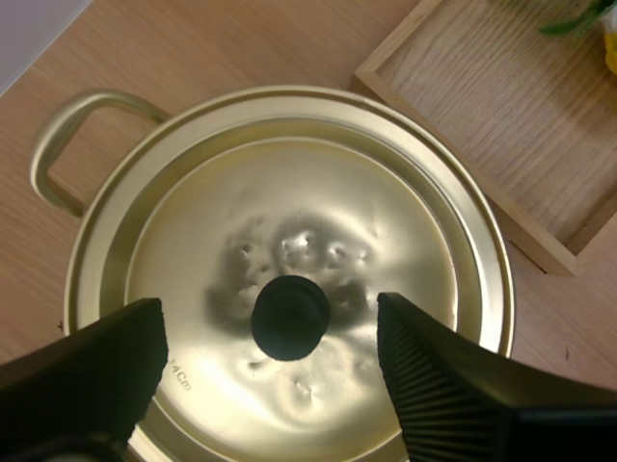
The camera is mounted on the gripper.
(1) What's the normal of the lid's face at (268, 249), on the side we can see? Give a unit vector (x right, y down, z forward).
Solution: (0.05, -0.02, -1.00)
